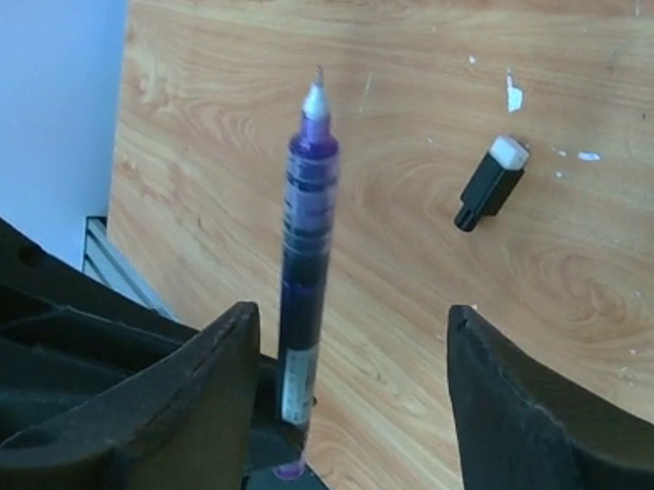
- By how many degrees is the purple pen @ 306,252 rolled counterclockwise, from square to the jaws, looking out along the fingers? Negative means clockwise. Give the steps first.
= Ends: upper 321,67; lower 290,440
Axis, lower to upper (right, down, forward): (0.08, -0.74, -0.67)
Fingers: (0.03, -0.77, 0.63)
Result: -6
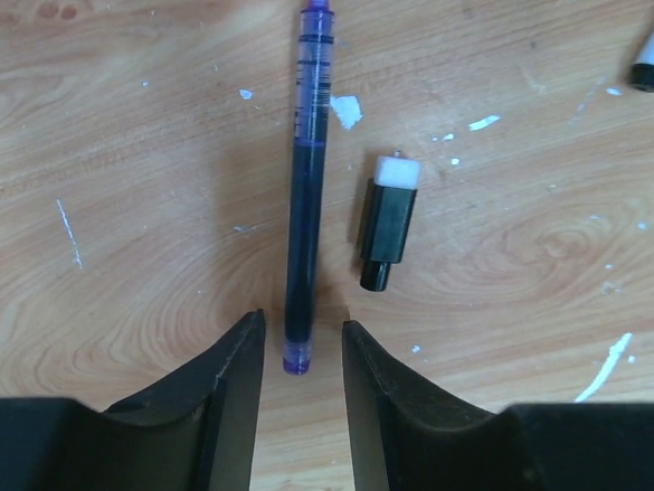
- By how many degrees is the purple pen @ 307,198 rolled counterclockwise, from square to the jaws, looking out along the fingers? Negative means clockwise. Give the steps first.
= Ends: upper 319,0; lower 296,374
Axis, lower to upper (right, down, forward): (0.08, -0.95, -0.30)
Fingers: (-0.01, -0.72, 0.69)
Result: -3
